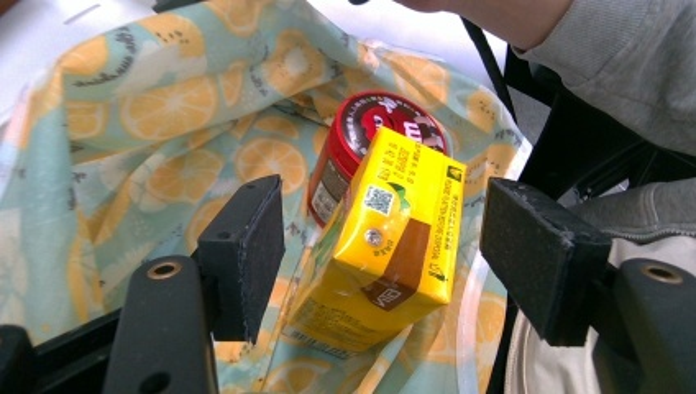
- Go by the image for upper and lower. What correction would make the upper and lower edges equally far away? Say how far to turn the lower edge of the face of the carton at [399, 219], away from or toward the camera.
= turn it away from the camera by 30 degrees
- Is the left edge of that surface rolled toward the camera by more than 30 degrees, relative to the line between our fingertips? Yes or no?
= no
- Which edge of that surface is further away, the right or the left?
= the right edge
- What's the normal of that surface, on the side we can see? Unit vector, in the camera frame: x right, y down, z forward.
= (0.26, -0.51, -0.82)
